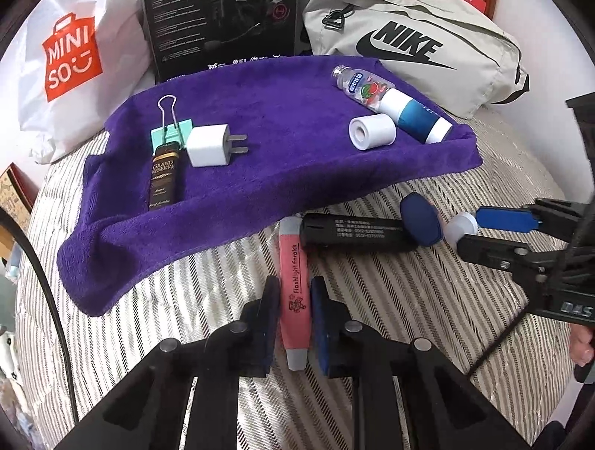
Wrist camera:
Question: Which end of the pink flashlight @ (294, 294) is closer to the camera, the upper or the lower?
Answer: lower

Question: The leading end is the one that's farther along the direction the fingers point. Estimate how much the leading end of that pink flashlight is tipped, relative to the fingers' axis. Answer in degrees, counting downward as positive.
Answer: -45

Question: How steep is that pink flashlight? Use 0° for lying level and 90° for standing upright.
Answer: 2°

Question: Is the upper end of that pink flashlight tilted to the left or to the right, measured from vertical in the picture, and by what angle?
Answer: 4° left

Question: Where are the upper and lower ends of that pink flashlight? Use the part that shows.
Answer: (289, 216) and (299, 370)

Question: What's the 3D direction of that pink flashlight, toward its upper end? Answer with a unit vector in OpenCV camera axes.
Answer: (-0.07, -0.87, 0.50)

